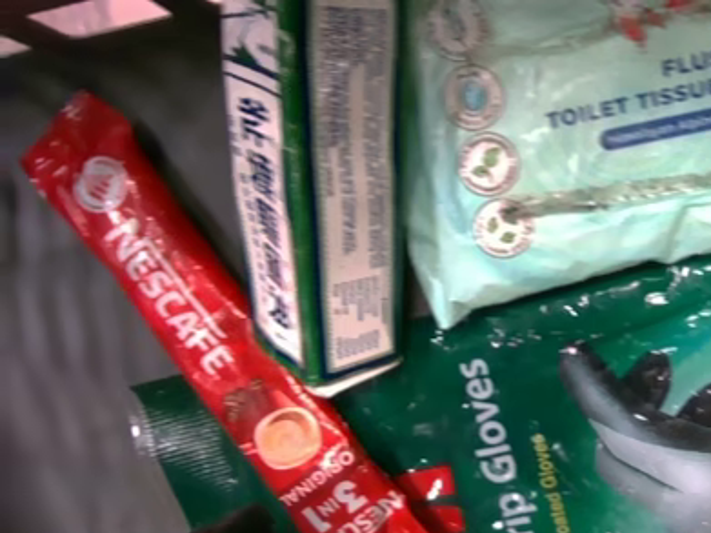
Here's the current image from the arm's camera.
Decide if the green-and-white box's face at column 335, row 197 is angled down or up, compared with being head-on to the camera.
down

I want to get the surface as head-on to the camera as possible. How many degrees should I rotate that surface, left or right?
turn it 25° left

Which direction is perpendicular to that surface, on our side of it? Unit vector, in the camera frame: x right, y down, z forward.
[0.43, 0.41, -0.80]

